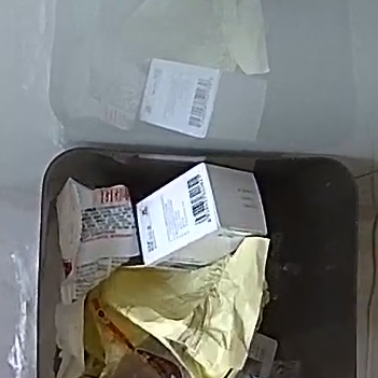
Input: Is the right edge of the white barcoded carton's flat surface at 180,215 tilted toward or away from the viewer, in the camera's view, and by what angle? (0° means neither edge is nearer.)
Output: 44° toward the viewer
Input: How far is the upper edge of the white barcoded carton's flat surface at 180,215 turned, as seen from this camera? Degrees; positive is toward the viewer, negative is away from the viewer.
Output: -7
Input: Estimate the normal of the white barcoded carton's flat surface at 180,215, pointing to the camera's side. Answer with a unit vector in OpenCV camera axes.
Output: (-0.68, -0.11, -0.72)
